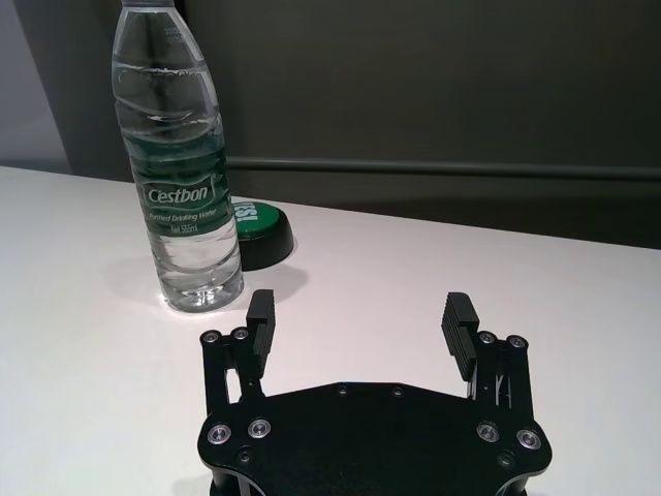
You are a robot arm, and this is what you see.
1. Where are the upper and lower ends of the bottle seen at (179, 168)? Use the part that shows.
(145, 0) and (209, 309)
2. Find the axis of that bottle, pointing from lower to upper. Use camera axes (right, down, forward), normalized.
[-0.02, -0.87, -0.49]
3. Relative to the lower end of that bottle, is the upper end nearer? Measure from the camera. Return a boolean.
True
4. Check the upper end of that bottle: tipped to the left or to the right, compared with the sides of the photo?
To the left.
